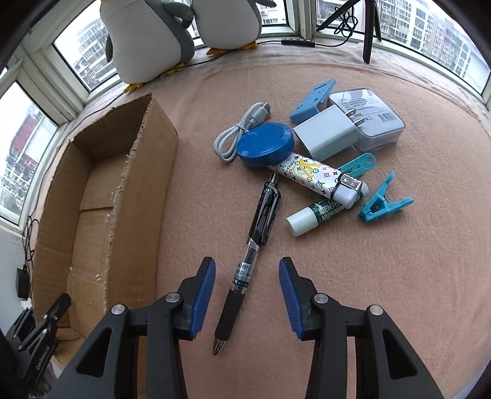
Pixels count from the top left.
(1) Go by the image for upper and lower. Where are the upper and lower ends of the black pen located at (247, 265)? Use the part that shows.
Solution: (278, 174) and (213, 355)
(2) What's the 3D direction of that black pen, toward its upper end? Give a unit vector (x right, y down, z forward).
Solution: [0.33, -0.88, 0.33]
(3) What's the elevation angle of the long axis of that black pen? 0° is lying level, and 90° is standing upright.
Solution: 1 degree
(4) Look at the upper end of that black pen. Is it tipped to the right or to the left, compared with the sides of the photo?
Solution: to the right
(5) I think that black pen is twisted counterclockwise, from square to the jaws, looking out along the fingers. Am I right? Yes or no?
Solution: no
